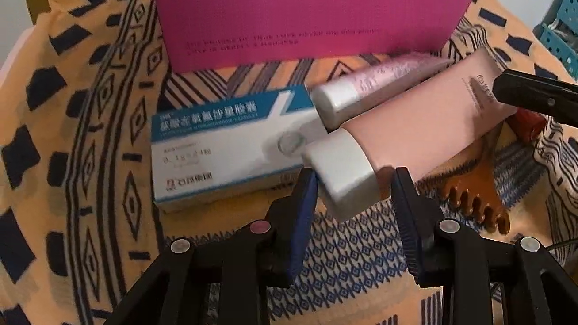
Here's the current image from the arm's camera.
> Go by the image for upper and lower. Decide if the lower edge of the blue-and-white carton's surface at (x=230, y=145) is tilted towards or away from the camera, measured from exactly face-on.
towards the camera
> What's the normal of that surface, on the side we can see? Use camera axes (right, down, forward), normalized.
[0.04, -0.46, -0.89]
